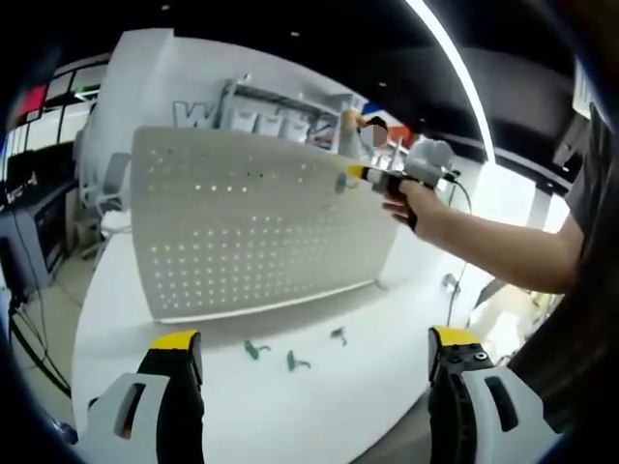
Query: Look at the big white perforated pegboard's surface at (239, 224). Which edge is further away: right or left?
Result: The right edge
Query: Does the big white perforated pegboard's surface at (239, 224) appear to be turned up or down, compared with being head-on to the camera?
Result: Down
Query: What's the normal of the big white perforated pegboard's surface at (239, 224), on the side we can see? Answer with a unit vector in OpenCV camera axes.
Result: [0.53, 0.41, -0.74]
